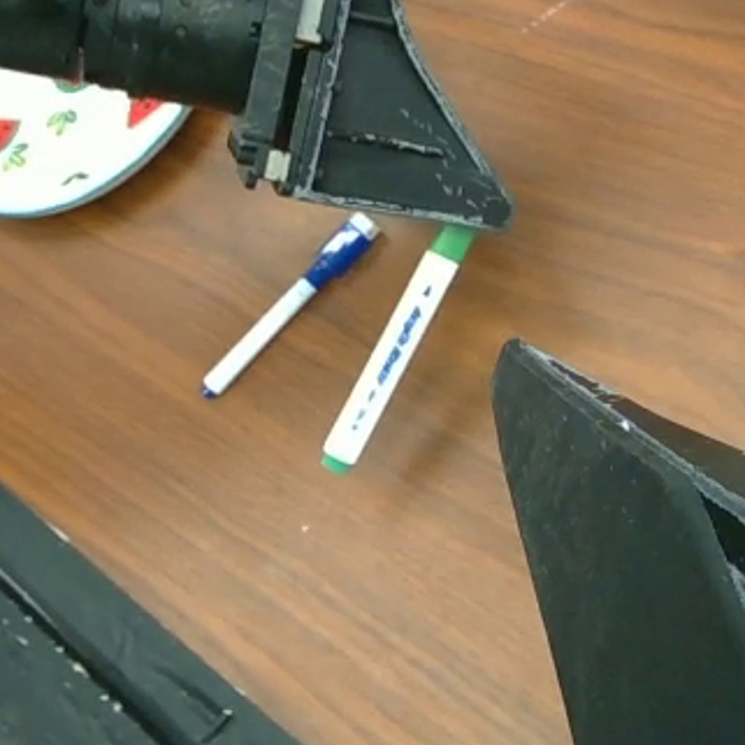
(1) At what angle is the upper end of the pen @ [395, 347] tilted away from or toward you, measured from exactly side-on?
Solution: Toward me by 4°
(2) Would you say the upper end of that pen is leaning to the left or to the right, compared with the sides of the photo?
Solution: To the right
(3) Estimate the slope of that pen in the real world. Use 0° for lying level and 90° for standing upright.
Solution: 10°
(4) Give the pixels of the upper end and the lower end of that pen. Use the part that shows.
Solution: [458, 224] and [332, 470]
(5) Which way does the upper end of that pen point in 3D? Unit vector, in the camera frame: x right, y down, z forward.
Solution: x=0.46, y=-0.88, z=-0.11
